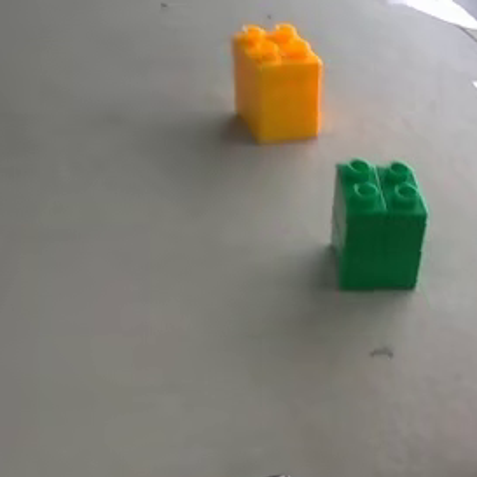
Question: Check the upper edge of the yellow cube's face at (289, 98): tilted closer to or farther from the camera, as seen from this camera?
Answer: closer

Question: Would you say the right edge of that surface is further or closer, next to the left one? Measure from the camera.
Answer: further

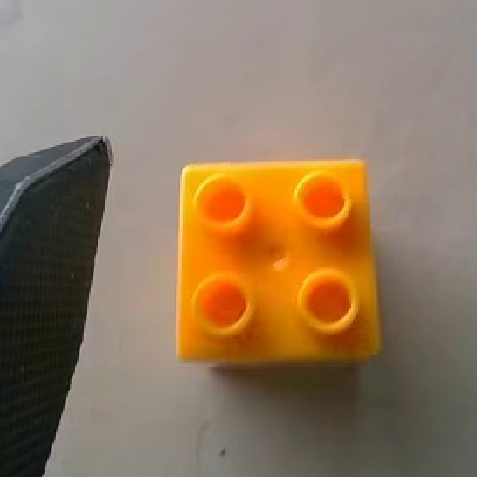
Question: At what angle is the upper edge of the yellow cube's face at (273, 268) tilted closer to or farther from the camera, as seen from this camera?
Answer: farther by 10 deg

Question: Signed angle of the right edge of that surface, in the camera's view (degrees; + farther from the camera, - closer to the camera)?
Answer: -1

